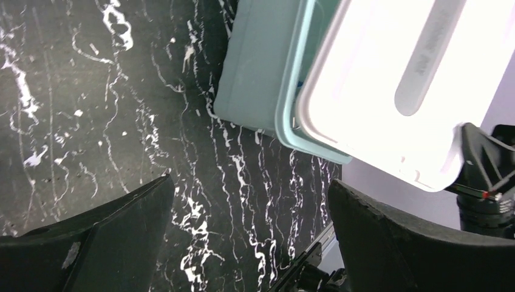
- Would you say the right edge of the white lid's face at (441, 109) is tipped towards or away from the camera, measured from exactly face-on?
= away
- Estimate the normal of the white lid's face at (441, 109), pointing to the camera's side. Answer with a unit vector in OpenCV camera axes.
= (0.29, 0.12, -0.95)
